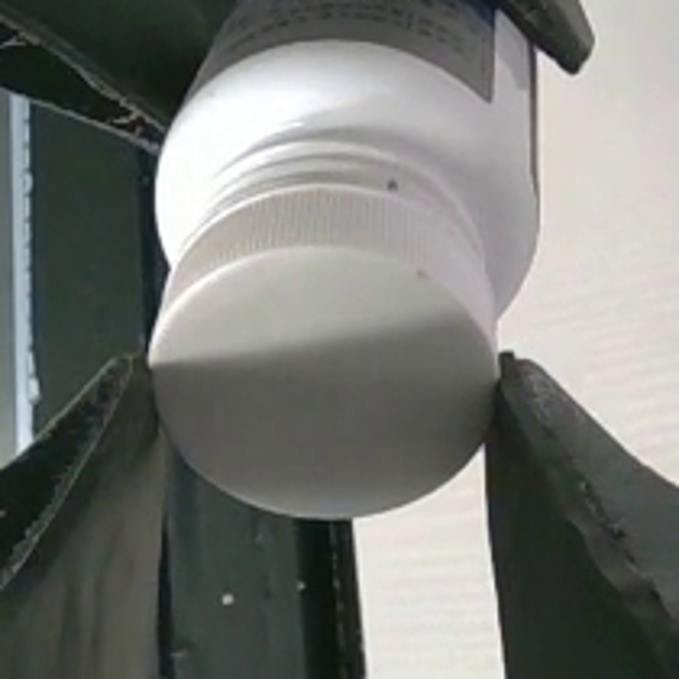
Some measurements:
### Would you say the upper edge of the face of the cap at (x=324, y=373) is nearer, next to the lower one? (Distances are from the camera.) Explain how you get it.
Normal (right, down, forward): (-0.05, 0.59, -0.81)
Result: Yep

